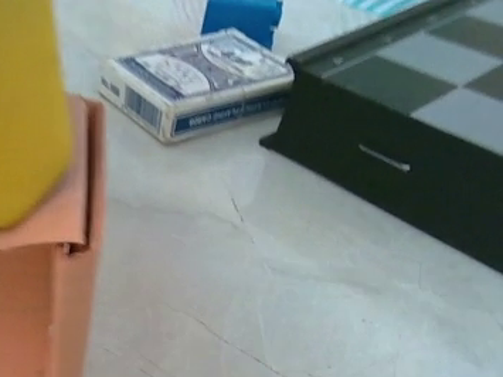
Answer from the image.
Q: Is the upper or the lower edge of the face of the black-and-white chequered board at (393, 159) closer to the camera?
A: the upper edge
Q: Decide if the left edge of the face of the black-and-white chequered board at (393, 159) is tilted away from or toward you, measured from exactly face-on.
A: away from me
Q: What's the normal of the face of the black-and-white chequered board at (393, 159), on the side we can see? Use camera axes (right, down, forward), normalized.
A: (-0.60, 0.31, -0.74)
